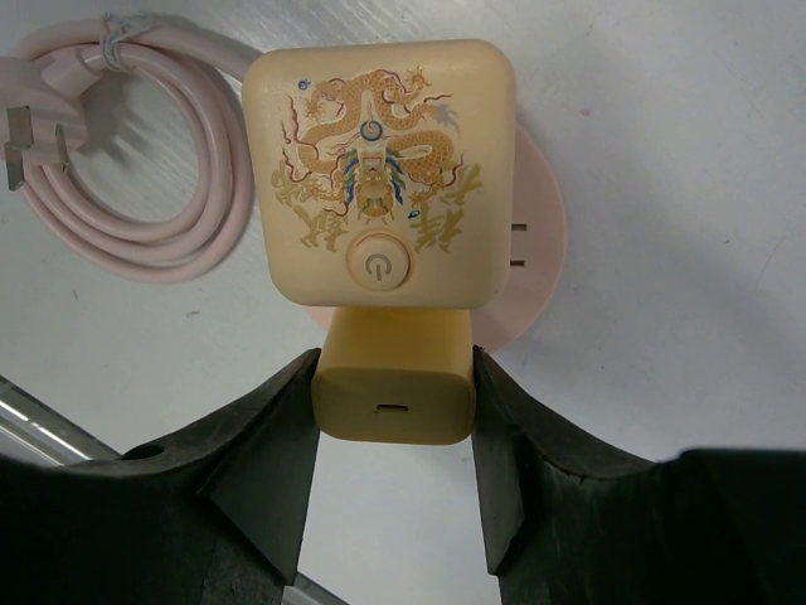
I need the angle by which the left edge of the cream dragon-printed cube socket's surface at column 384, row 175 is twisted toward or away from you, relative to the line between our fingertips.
7° away from me
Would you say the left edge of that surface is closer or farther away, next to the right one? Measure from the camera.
farther away
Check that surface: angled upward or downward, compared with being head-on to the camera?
downward
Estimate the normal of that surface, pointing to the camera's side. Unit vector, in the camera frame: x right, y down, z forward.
(-0.16, 0.41, -0.90)
